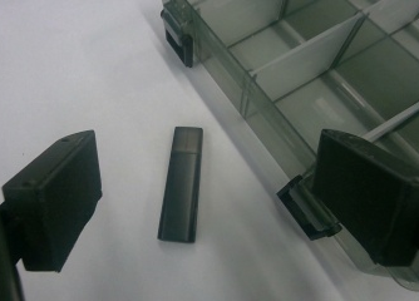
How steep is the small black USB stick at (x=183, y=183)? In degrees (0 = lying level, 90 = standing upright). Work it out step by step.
Ends: lower (x=177, y=242); upper (x=188, y=126)
Axis, upper to lower (right, down, forward): [-0.06, 0.93, -0.37]
Up: [-0.02, -0.35, -0.94]
Result: 1 degree
